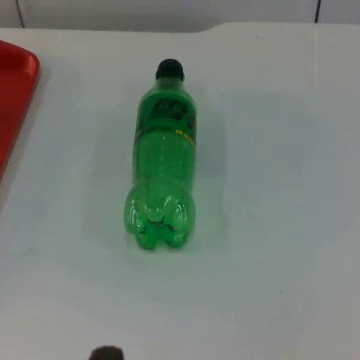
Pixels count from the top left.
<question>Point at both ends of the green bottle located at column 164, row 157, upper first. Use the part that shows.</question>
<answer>column 169, row 59 and column 159, row 249</answer>
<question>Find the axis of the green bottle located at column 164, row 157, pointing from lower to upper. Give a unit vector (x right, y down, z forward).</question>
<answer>[0.02, -0.76, 0.65]</answer>
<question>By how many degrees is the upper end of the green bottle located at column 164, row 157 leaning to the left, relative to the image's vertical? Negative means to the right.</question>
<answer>-3</answer>
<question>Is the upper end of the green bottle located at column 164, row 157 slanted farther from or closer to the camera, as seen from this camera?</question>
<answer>Farther from the camera</answer>
